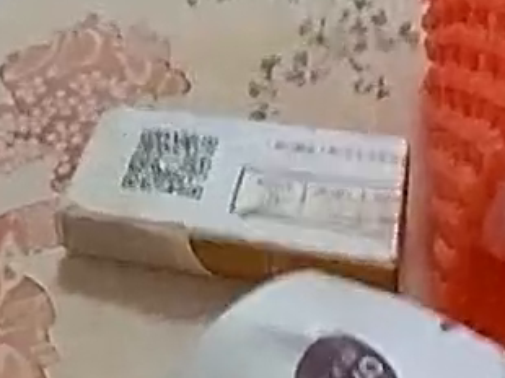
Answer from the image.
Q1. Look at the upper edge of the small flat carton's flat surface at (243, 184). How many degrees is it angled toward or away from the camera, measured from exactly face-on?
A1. away by 41°

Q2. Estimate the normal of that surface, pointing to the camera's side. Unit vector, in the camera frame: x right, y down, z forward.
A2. [-0.03, -0.65, -0.76]

